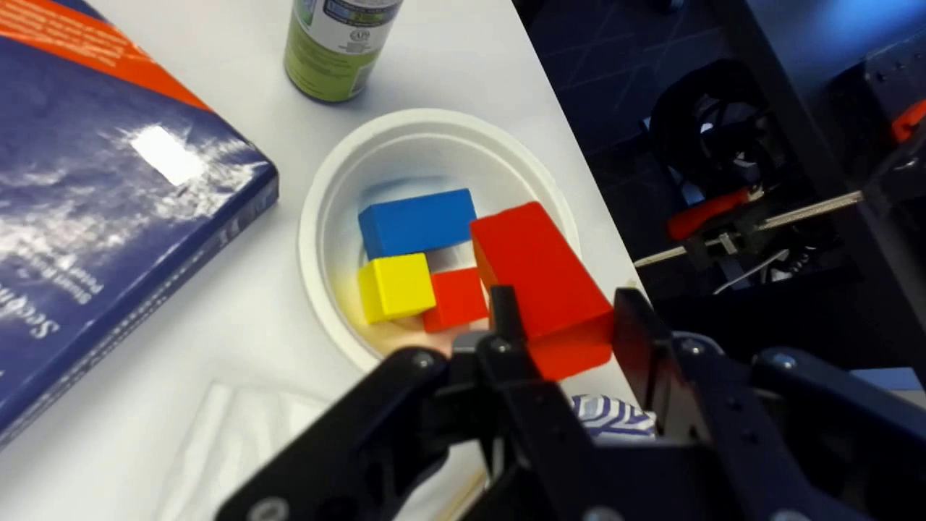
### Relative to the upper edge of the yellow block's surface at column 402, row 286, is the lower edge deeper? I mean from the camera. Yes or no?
no

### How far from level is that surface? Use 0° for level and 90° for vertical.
2 degrees

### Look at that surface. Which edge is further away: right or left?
right

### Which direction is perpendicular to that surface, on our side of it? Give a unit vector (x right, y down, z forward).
[0.35, -0.24, -0.90]

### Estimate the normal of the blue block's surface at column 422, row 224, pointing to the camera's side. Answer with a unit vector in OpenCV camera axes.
[0.38, -0.21, -0.90]

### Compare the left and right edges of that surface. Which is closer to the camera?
left

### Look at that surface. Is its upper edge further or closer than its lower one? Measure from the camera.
further

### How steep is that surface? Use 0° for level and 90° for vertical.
1 degree

